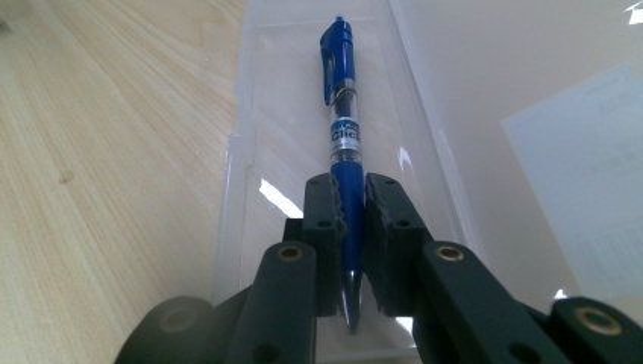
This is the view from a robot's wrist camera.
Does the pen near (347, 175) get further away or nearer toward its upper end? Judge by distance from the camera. Further away
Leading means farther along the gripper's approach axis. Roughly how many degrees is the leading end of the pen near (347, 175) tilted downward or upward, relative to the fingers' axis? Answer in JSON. {"direction": "up", "degrees": 40}
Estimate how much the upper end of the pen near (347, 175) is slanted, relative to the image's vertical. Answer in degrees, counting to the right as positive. -4
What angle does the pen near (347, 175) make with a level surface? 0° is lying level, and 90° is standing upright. 1 degree
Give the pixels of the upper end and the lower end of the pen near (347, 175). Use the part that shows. (336, 17) and (357, 332)
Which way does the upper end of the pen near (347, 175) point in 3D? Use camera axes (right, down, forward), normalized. x=-0.02, y=-0.85, z=0.52
